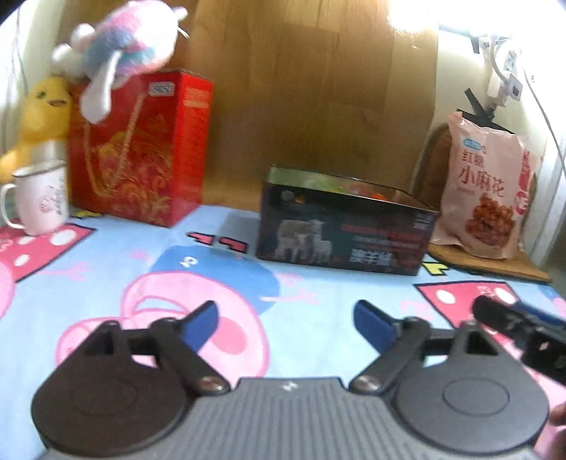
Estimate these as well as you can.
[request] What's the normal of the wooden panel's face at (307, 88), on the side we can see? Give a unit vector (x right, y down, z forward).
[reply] (-0.05, 0.43, -0.90)
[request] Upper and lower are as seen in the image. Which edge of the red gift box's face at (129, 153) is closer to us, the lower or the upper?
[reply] the upper edge
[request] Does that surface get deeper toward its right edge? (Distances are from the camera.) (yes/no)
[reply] no
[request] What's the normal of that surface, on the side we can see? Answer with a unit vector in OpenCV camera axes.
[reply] (-0.11, 0.38, -0.92)
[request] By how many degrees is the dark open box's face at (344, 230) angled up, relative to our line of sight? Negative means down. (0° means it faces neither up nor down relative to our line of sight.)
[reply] -23
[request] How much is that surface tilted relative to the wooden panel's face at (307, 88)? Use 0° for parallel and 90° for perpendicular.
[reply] 5 deg
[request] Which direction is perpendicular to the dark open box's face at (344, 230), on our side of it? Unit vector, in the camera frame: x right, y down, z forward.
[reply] (0.02, 0.37, -0.93)
